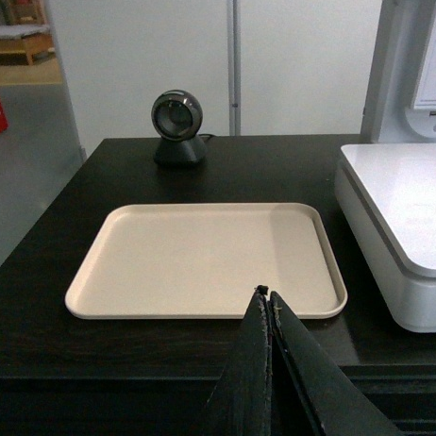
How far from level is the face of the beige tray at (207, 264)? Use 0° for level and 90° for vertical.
0 degrees.
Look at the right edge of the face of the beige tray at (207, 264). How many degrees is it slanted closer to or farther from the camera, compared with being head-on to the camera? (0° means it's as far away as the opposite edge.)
7 degrees closer to the camera.
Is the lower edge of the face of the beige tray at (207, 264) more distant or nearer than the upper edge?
Nearer.
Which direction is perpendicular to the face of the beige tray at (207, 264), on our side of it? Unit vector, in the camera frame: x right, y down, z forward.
x=-0.05, y=-0.84, z=-0.54
